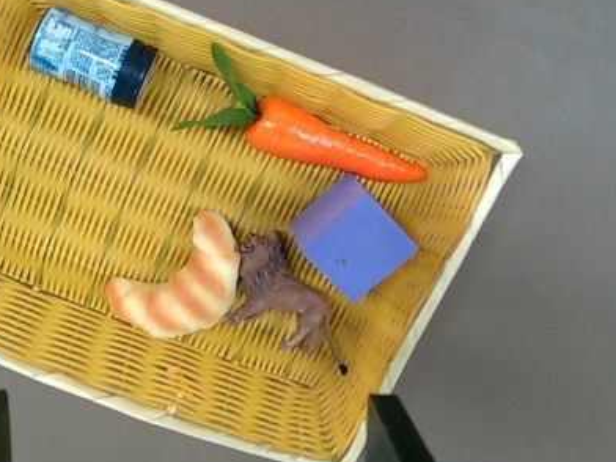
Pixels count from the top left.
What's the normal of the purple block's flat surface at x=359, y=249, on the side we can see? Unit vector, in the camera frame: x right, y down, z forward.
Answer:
(0.11, 0.29, -0.95)
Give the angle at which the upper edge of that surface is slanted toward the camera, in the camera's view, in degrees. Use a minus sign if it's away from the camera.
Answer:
19
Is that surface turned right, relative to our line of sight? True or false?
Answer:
true
